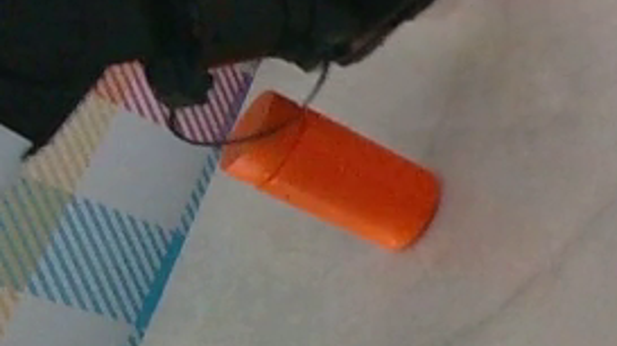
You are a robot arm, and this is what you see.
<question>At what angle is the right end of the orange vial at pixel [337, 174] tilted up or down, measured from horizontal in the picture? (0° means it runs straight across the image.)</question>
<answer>24 degrees down</answer>
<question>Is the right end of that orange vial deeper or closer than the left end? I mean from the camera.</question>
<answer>deeper</answer>
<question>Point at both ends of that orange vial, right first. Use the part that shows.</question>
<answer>[432, 217] and [235, 128]</answer>
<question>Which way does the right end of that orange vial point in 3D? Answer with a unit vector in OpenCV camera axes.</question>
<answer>[0.84, 0.41, 0.35]</answer>
